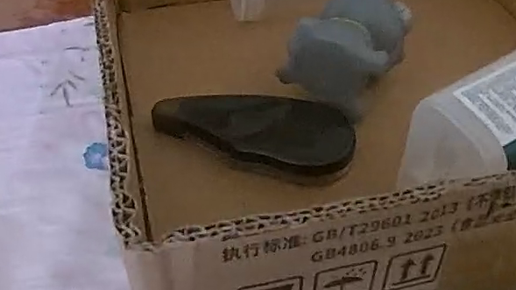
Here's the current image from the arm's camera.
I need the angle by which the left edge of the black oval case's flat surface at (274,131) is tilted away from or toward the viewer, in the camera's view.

4 degrees toward the viewer

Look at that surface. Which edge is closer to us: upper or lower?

the lower edge

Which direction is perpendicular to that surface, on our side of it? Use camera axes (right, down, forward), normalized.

[0.03, -0.68, -0.73]

